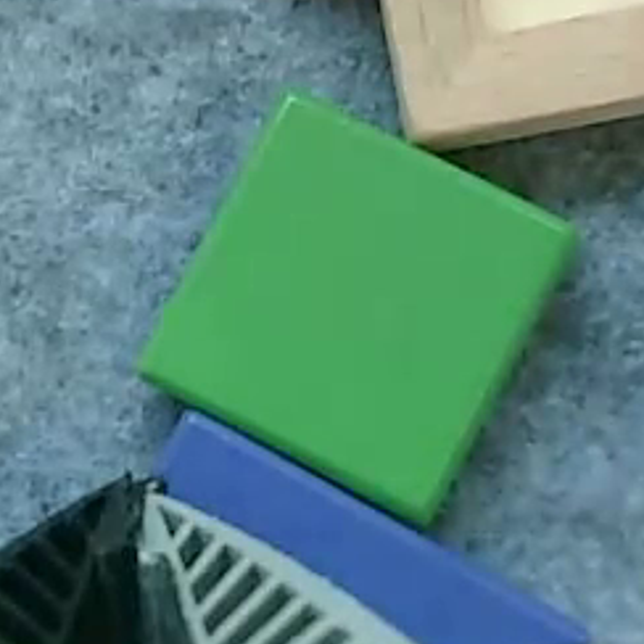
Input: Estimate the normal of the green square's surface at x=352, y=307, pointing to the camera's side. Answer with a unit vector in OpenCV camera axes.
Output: (-0.02, -0.10, -0.99)
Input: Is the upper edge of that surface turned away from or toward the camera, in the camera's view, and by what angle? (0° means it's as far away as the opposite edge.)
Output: Away by 6 degrees.
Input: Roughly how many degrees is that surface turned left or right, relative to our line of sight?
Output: 0 degrees.
